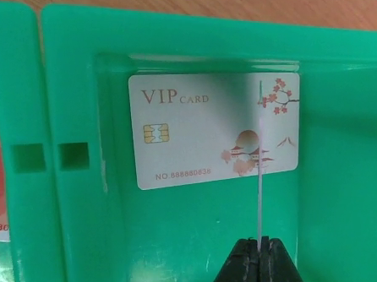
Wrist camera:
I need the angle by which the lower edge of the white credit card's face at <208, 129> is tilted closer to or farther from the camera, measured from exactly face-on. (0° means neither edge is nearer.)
Farther from the camera by 7°
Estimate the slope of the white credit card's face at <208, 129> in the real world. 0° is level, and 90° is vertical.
2°
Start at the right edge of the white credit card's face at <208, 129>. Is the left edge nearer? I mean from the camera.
Yep
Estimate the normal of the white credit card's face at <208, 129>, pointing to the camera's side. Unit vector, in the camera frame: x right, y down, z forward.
x=0.18, y=0.16, z=-0.97
